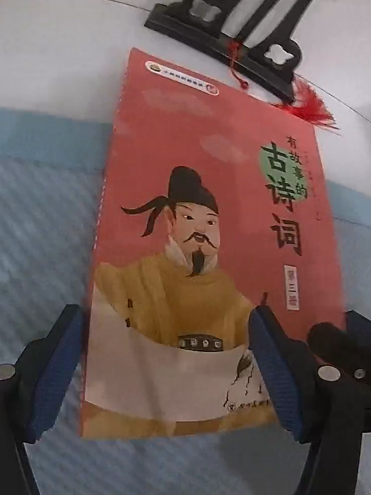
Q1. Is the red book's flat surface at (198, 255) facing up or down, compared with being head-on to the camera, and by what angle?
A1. 20° up

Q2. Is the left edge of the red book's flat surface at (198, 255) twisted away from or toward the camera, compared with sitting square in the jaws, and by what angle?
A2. 23° toward the camera

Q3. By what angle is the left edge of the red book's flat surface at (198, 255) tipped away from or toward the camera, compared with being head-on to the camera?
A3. 30° toward the camera

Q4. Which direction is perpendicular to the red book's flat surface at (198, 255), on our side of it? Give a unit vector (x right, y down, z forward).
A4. x=0.45, y=-0.31, z=-0.84

